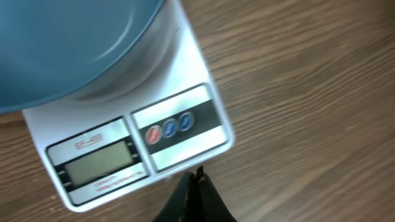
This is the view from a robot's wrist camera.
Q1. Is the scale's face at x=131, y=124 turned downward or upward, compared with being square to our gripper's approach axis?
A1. up

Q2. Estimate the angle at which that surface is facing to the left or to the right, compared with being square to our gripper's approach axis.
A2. right by 6°

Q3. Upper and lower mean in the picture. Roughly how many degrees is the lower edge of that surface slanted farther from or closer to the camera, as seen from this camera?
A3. farther by 7°

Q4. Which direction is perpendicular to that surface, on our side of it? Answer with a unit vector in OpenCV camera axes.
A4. (0.09, 0.05, -0.99)

